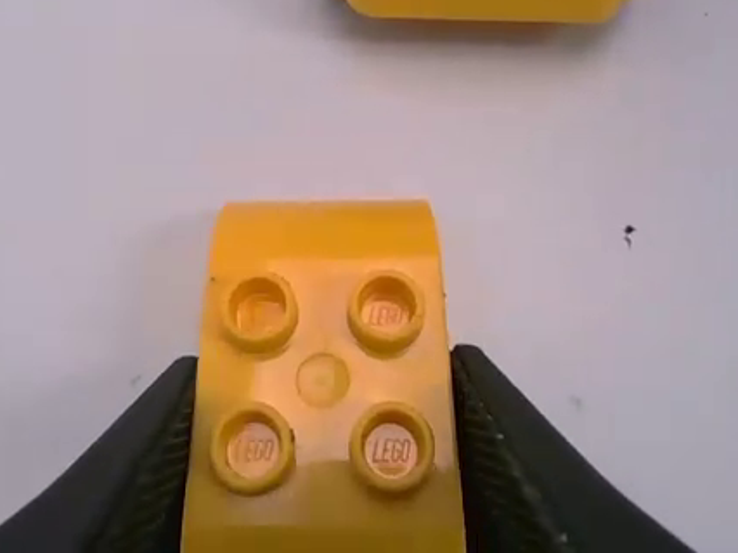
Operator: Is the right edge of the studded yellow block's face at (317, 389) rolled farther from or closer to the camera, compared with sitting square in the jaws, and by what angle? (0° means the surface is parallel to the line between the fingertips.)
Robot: 1 degree farther
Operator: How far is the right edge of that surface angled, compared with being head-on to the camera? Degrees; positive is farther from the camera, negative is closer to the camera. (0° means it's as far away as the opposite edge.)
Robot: 0
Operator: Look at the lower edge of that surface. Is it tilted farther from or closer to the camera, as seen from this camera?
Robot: closer
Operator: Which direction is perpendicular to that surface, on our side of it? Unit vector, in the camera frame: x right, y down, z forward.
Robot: x=0.06, y=-0.32, z=-0.95
